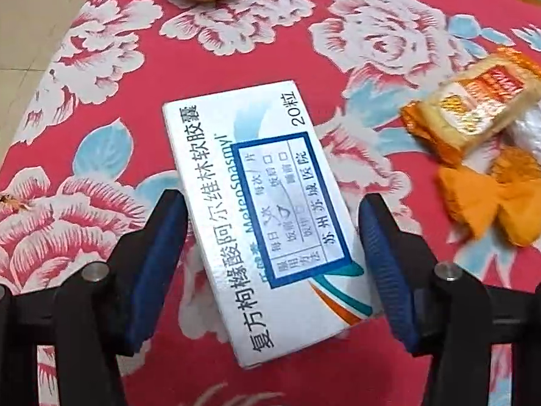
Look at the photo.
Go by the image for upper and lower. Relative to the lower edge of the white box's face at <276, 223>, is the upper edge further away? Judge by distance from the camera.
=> yes
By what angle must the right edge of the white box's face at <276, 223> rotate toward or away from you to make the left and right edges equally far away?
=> turn it toward me by 13°
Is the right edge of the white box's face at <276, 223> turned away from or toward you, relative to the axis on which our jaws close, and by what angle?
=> away by 12°
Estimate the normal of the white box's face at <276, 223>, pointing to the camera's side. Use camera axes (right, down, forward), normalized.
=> x=0.20, y=-0.24, z=-0.95
